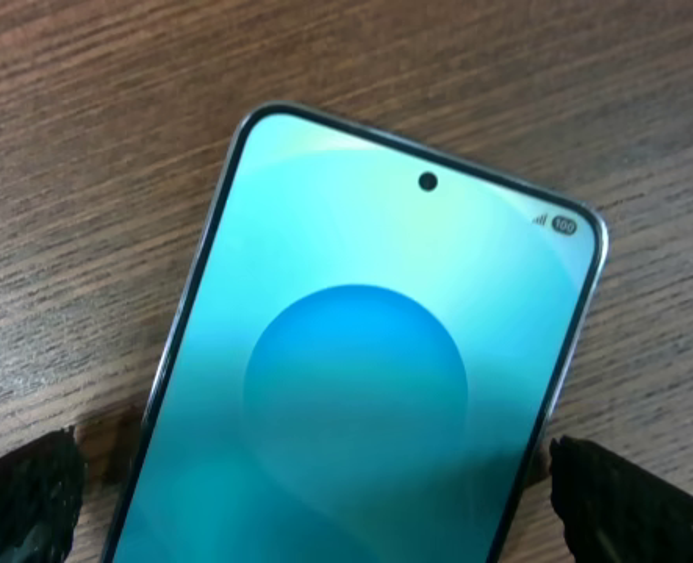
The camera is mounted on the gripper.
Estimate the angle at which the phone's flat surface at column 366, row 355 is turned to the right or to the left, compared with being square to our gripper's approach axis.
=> Right by 1°.
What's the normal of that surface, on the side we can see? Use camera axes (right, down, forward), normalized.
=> x=0.05, y=0.03, z=-1.00
